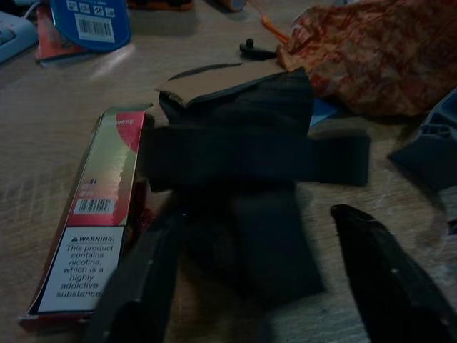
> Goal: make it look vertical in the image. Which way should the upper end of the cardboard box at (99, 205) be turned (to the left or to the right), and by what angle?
Turn it 16° left
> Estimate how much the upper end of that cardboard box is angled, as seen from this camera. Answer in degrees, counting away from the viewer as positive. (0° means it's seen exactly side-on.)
36
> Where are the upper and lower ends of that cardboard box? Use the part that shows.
(131, 98) and (62, 332)
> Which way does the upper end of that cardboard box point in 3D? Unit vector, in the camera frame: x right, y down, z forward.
[-0.04, -0.76, 0.65]
